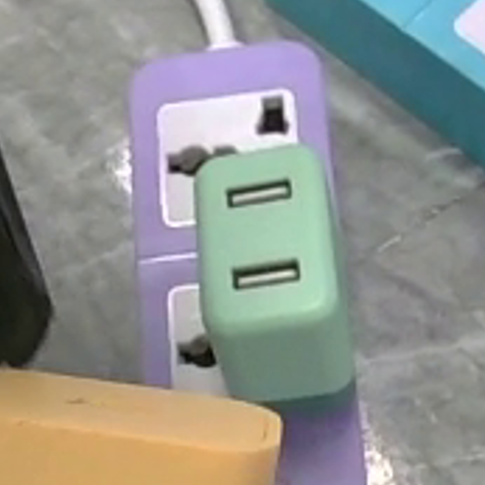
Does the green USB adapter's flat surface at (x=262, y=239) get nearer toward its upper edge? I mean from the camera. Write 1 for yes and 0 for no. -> 0
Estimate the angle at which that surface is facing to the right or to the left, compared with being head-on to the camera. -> 9 degrees to the left.
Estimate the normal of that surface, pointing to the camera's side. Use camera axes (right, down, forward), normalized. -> [-0.16, -0.50, -0.85]
